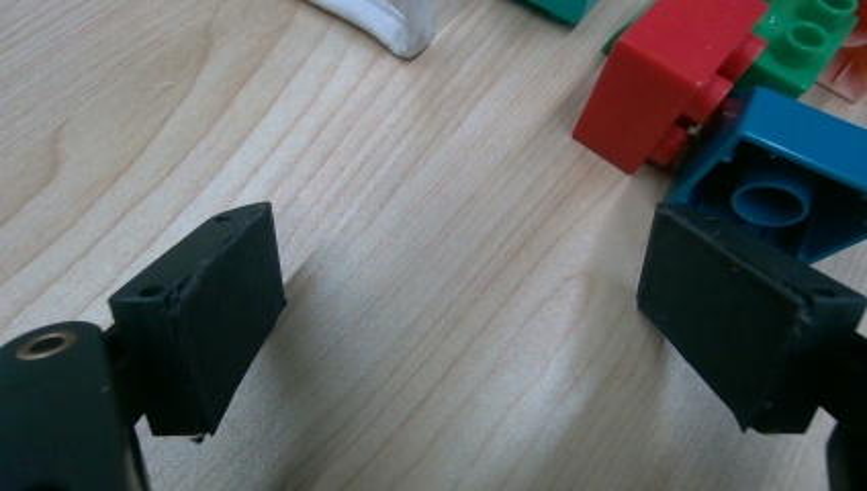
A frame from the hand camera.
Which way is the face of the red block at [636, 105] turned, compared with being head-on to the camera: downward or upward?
down
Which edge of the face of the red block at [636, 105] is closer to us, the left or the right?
right
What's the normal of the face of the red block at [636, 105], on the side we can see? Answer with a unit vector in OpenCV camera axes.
(-0.63, 0.70, -0.33)
